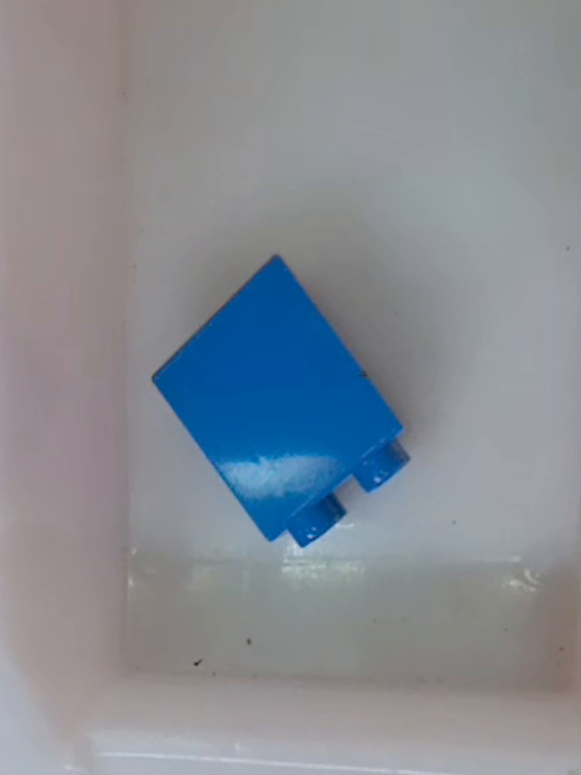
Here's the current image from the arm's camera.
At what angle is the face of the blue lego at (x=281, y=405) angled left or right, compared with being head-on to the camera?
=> Left by 8°
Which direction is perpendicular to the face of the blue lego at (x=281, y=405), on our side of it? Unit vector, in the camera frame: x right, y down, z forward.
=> (-0.14, -0.07, -0.99)
